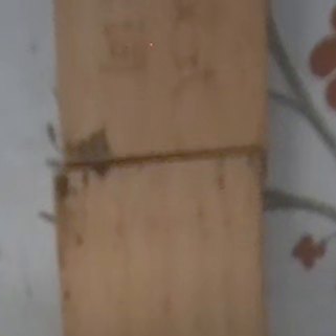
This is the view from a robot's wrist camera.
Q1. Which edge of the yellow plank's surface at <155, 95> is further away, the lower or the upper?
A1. upper

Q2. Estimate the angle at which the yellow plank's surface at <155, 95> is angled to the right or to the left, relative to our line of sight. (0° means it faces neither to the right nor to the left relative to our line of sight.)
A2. 5 deg left

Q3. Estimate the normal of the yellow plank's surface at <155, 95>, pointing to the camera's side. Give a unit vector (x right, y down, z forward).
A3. (-0.06, -0.42, -0.91)

